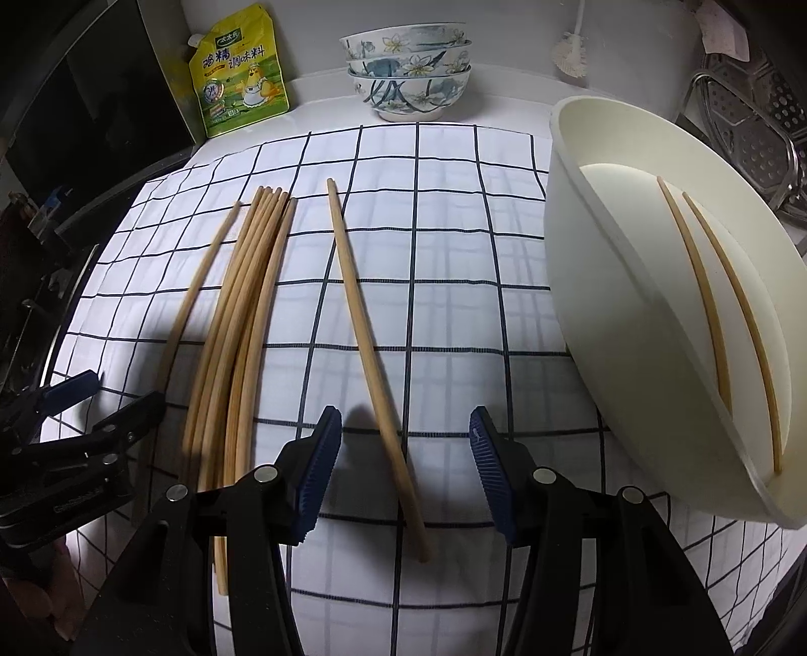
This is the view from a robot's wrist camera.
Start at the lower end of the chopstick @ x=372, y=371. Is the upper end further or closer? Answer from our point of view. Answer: Further
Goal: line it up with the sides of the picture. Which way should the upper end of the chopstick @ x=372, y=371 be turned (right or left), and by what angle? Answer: Turn it 14° right
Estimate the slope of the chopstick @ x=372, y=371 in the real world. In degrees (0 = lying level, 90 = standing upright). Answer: 1°
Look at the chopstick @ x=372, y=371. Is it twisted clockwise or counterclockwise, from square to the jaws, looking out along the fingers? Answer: Counterclockwise
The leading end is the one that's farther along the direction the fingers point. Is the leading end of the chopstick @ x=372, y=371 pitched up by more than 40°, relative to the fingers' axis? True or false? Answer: True
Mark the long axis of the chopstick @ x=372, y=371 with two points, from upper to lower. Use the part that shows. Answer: x=329, y=178 and x=427, y=561
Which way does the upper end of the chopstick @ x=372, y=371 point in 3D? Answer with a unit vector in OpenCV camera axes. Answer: [-0.27, -0.85, 0.45]
